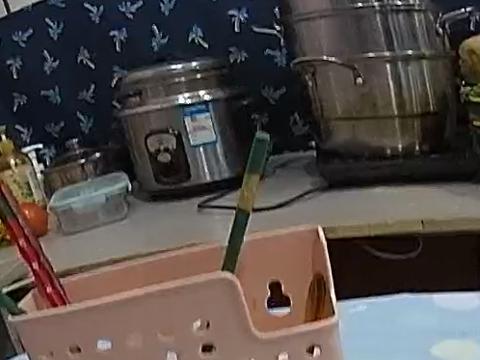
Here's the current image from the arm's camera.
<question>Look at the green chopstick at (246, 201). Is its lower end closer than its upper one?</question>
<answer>No.</answer>
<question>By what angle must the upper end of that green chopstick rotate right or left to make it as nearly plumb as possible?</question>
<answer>Turn it 26° left.</answer>
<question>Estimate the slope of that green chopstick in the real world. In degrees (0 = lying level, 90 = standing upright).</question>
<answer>63°.</answer>
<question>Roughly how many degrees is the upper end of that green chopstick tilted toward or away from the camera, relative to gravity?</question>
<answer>8° toward the camera.</answer>
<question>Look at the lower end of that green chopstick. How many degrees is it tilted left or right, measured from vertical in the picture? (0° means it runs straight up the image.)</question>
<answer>15° left.</answer>
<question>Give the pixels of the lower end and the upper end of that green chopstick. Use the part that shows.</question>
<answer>(227, 271) and (264, 131)</answer>
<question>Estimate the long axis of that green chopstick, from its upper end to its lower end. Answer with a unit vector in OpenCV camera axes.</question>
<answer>(-0.24, 0.93, 0.28)</answer>
